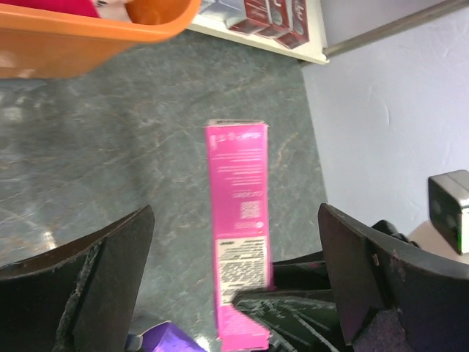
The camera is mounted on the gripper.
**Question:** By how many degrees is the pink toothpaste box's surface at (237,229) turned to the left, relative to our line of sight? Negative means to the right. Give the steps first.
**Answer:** Normal (right, down, forward): x=0.04, y=0.26, z=-0.96
Result: -3

